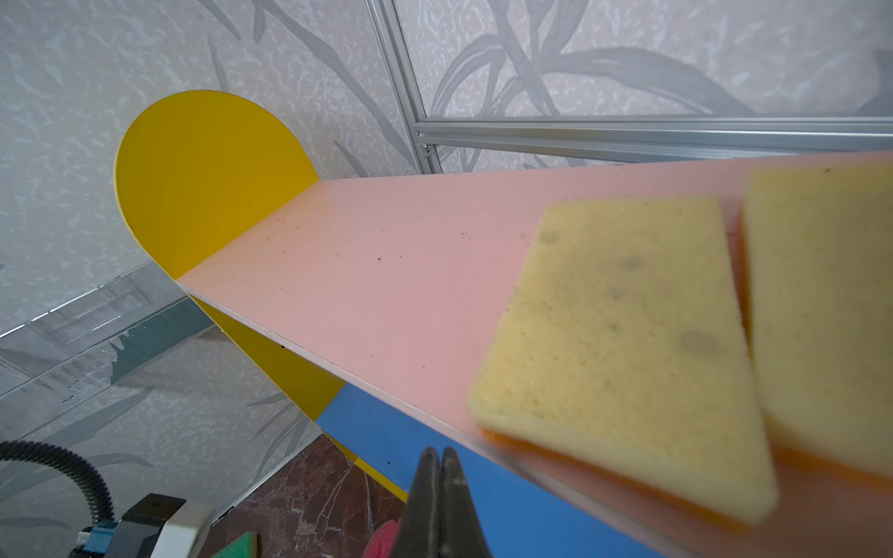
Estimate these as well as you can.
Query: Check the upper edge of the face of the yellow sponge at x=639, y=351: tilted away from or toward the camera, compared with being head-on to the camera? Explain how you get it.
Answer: Normal (right, down, forward): [-0.28, -0.74, -0.60]
Result: Away from the camera.
